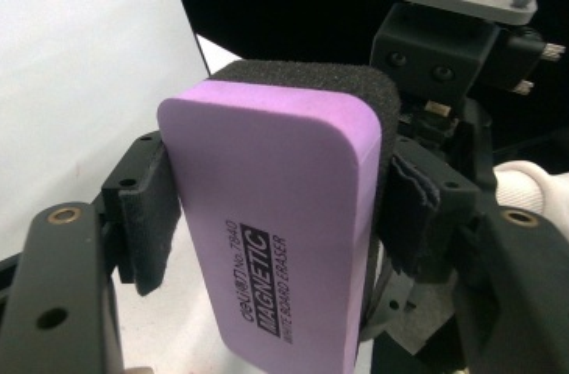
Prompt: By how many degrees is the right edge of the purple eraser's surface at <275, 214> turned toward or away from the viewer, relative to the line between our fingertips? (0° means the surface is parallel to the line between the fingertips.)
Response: toward by 30°

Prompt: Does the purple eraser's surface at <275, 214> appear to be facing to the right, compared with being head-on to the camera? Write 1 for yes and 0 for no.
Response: 0

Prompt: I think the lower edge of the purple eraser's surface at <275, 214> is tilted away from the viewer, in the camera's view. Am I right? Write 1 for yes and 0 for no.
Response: 1

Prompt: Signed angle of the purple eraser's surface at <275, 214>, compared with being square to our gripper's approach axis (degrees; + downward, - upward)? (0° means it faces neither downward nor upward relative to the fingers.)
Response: 15

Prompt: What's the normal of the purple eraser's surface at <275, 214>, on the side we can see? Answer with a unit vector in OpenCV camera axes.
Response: [-0.42, 0.46, -0.78]

